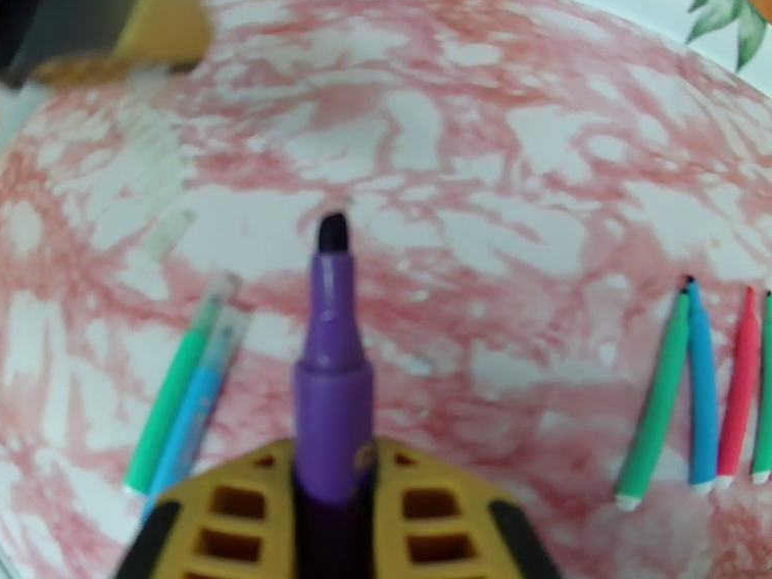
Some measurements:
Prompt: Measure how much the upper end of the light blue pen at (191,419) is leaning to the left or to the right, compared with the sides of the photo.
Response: 23° to the right

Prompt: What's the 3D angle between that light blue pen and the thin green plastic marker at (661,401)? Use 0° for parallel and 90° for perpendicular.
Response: 12°

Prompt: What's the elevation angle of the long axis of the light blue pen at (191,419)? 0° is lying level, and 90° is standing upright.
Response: 2°

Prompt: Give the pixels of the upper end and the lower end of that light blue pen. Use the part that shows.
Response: (239,311) and (149,523)

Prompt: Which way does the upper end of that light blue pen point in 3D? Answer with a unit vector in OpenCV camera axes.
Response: (0.29, -0.86, 0.41)

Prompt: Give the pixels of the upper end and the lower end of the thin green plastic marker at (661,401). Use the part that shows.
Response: (684,288) and (621,509)

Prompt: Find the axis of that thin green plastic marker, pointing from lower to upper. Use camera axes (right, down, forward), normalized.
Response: (0.47, -0.82, 0.34)

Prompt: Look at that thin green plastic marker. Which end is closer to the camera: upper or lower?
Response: The lower end

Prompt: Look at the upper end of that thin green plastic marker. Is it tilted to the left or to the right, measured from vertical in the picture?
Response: To the right

